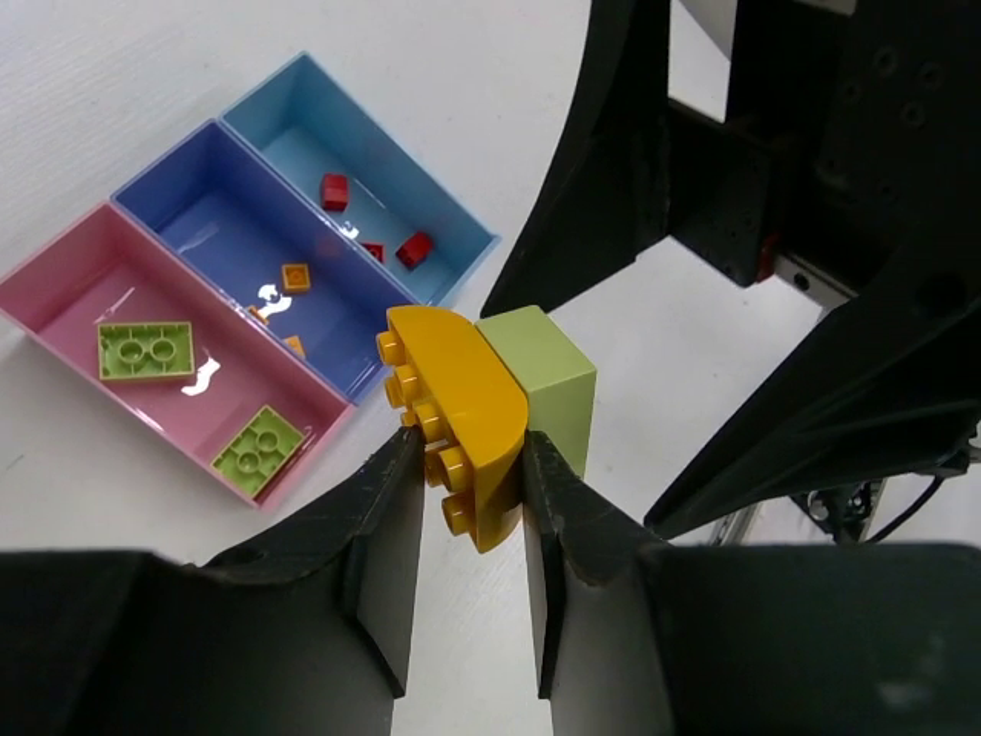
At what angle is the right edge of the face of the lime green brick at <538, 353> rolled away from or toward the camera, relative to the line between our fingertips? 0°
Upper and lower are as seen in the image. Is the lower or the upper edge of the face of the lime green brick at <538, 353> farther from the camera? The upper edge
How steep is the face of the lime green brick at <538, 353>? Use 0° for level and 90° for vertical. 46°
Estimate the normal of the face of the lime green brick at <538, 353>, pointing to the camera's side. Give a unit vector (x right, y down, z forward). x=-0.01, y=-0.79, z=-0.62
